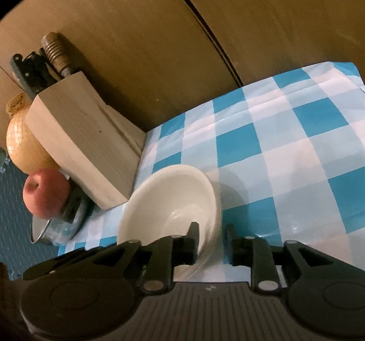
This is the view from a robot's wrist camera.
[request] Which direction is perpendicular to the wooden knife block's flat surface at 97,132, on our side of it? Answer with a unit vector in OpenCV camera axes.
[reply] [0.82, -0.32, -0.47]
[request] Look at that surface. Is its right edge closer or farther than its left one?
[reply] farther
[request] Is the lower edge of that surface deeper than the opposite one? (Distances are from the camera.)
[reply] no
